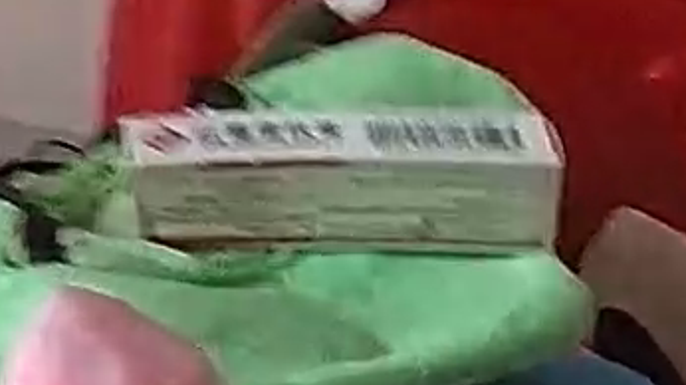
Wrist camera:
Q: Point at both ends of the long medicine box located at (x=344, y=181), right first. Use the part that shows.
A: (x=563, y=190) and (x=124, y=186)
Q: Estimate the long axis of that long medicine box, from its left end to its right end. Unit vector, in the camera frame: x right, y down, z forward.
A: [1.00, -0.04, 0.06]
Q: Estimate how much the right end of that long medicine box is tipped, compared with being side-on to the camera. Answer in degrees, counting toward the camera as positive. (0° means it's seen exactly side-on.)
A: -4
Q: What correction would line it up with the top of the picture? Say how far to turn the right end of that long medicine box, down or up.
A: 0 degrees
